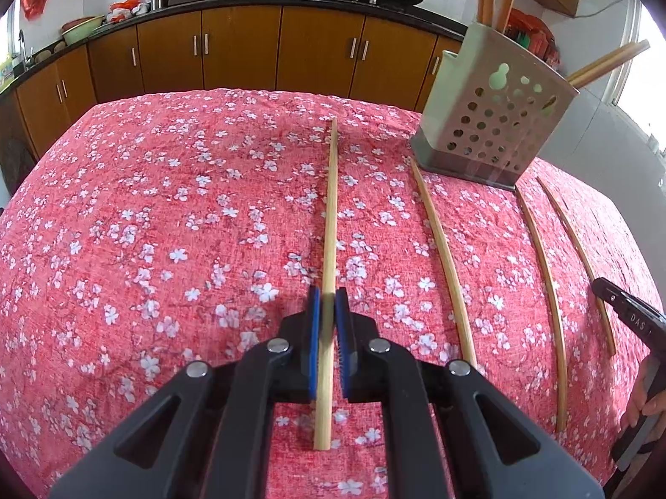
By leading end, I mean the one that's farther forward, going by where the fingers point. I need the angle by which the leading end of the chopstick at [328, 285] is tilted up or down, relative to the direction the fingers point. Up by 35°.
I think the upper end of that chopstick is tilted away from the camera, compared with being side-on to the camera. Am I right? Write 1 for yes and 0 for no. 1
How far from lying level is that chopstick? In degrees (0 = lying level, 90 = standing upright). 0°.
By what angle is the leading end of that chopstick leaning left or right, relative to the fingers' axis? Right by 3°.
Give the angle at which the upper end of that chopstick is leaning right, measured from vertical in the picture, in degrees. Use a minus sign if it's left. 2
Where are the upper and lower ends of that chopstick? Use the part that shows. [334, 117] and [321, 450]
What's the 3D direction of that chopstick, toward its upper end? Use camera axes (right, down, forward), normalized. x=0.02, y=-0.81, z=0.58
